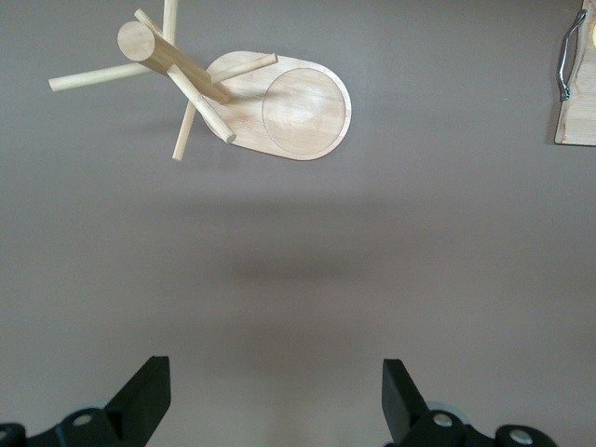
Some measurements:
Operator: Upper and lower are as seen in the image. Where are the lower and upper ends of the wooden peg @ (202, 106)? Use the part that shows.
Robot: (232, 141) and (169, 67)
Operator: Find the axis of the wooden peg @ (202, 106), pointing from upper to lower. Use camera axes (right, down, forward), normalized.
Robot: (0.63, 0.75, -0.18)
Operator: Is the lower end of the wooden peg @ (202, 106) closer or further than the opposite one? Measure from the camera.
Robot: closer
